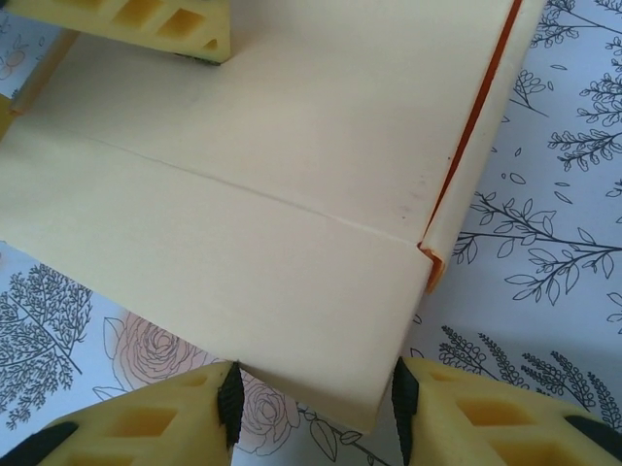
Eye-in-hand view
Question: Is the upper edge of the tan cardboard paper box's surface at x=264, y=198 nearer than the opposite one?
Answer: No

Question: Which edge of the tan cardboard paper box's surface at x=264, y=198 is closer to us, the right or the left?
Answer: Right

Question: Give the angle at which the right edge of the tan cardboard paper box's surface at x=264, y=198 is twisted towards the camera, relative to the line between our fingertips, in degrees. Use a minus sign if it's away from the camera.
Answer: 12

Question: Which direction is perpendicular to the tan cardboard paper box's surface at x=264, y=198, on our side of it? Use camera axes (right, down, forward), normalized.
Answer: [-0.22, -0.25, -0.94]

